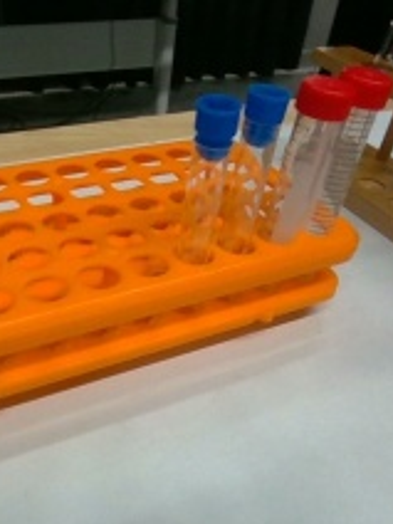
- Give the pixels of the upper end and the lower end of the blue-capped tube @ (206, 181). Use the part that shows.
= (221, 94) and (191, 263)
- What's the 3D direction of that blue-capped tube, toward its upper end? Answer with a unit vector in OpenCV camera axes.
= (0.13, -0.74, -0.66)
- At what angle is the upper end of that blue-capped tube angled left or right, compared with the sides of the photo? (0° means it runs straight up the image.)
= right by 10 degrees
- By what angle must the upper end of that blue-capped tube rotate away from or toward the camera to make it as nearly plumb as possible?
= turn it away from the camera by 6 degrees
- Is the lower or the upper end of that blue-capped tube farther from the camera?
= lower
